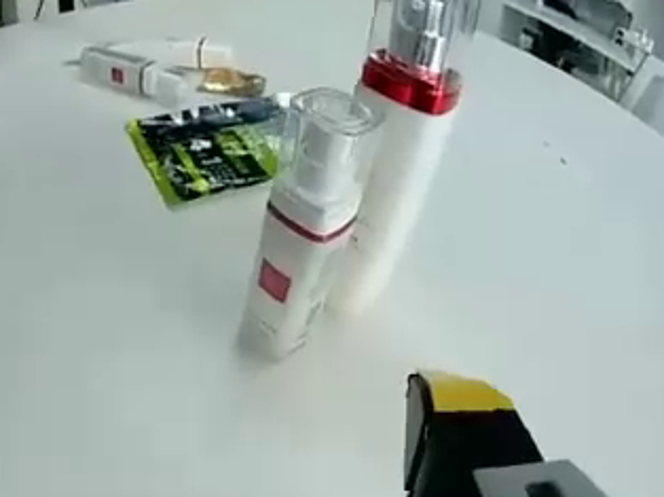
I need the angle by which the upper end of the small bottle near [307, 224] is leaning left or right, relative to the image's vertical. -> 15° right
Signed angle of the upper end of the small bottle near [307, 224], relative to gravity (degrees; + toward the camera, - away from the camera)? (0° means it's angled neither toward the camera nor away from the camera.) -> -6
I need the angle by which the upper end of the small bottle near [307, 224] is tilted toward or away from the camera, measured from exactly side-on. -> 37° toward
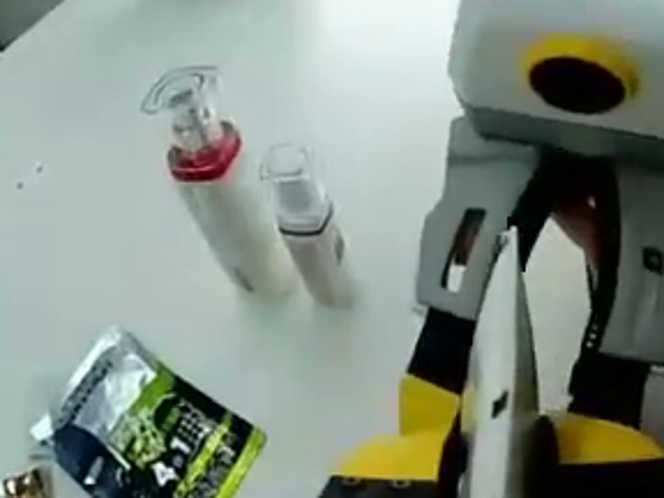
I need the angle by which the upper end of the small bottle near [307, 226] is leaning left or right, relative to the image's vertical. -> 19° left
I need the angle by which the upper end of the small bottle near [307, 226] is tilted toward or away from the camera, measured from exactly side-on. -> 43° toward
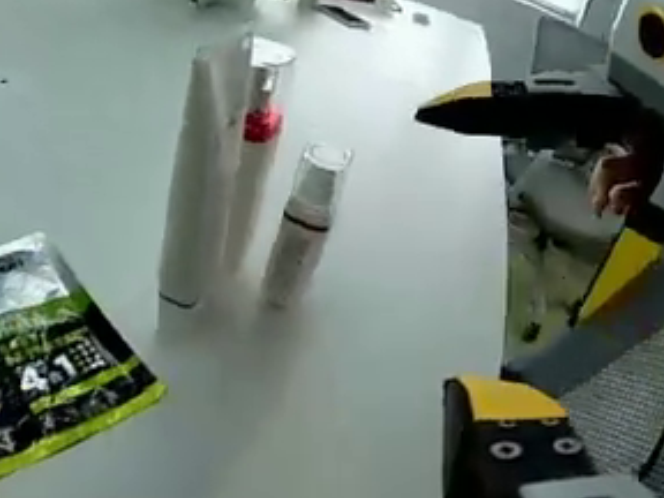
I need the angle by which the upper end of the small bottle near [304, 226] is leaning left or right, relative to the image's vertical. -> 19° right
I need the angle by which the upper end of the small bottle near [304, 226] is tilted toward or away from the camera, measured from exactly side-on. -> 34° toward
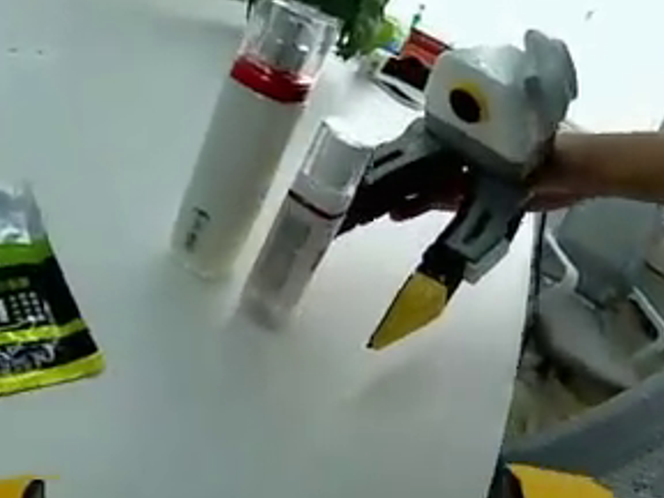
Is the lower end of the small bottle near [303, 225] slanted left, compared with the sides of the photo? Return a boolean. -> true
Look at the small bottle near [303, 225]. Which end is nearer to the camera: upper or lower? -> upper
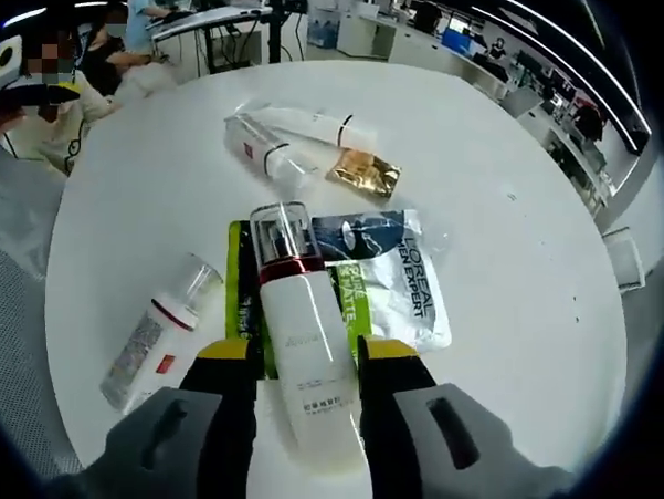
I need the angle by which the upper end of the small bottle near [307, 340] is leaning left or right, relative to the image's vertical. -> 12° left
